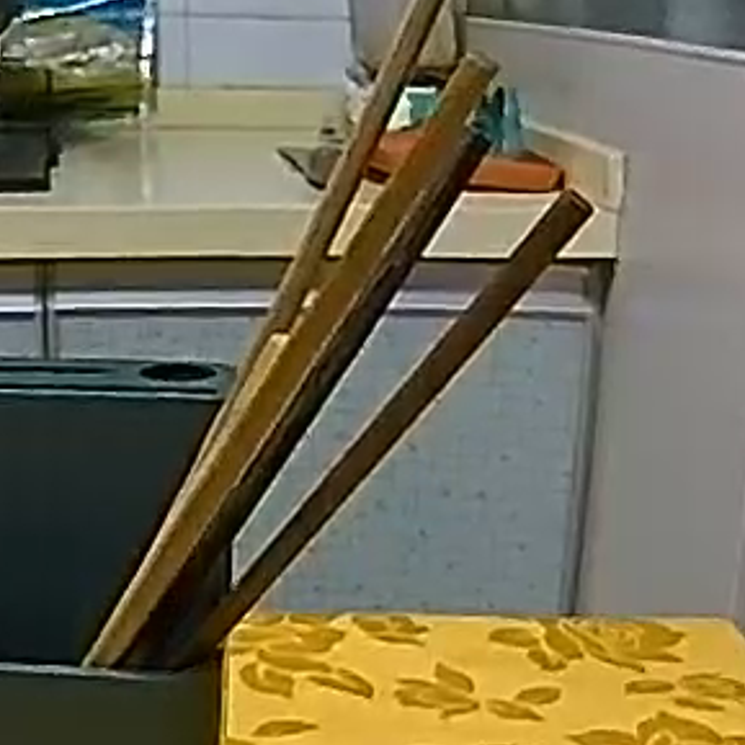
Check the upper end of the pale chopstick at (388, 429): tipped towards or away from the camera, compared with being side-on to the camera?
towards the camera
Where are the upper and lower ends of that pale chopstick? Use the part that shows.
(583, 197) and (190, 659)
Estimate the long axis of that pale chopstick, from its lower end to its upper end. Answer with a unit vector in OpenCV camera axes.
[0.59, -0.71, -0.39]
